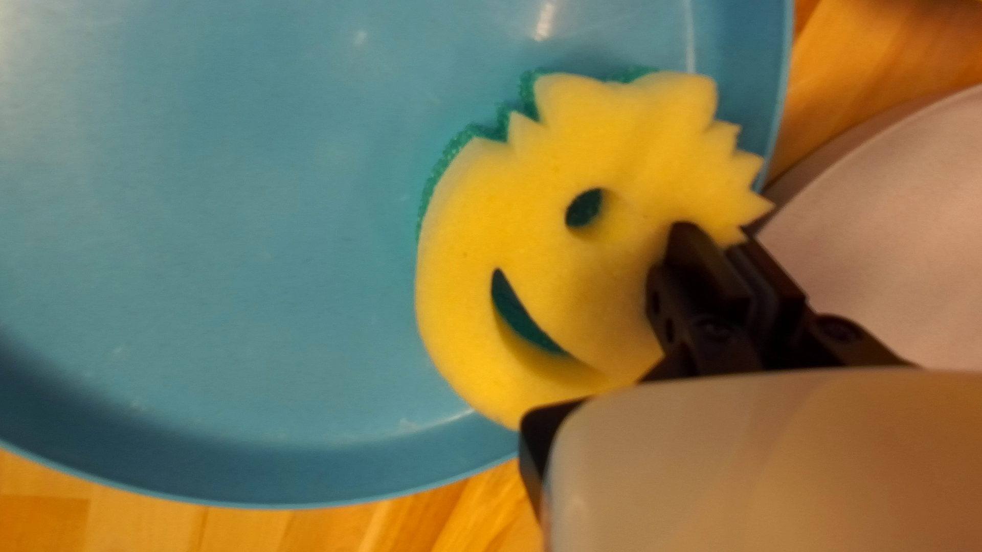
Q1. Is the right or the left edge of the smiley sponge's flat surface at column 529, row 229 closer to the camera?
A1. Left.

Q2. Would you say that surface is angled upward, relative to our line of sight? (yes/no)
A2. No.

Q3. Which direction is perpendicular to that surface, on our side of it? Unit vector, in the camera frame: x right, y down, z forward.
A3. (0.08, 0.39, -0.92)

